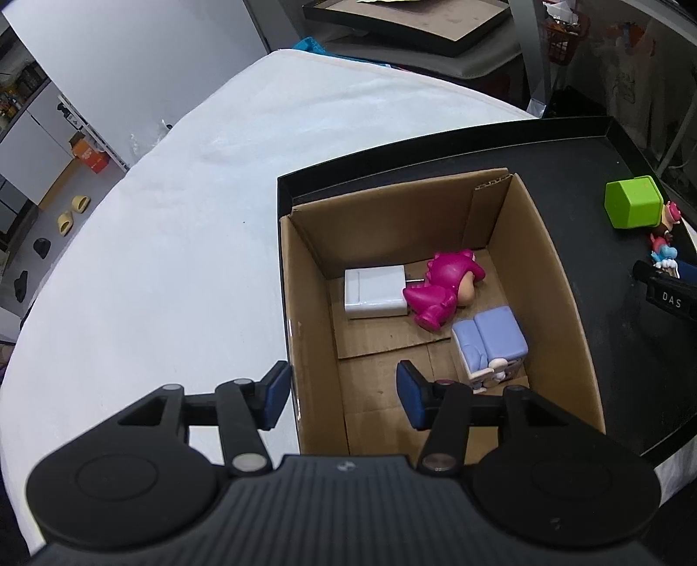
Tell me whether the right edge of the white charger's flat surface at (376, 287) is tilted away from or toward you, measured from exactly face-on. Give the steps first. Normal (right, down, forward): x=-0.22, y=-0.41, z=-0.88
Result: toward me
